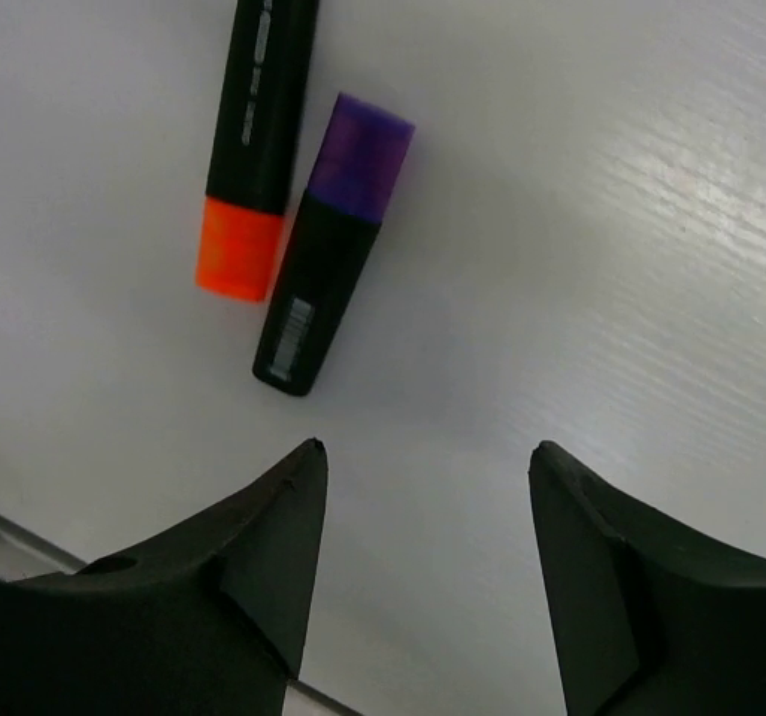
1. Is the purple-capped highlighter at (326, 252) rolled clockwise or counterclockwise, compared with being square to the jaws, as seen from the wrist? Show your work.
Ends: upper (381, 109); lower (275, 388)
Axis, lower to upper (right, down, forward): [0.37, -0.82, -0.43]
Fingers: [0.05, -0.75, 0.66]
Result: clockwise
